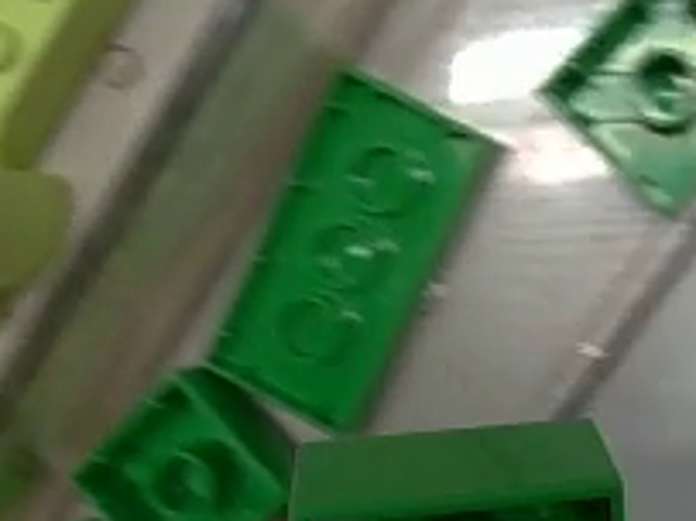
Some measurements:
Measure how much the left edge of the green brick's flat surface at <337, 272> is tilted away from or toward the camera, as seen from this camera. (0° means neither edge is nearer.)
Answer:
away by 18°
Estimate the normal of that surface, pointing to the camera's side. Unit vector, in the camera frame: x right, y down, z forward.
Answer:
[-0.30, 0.00, -0.95]
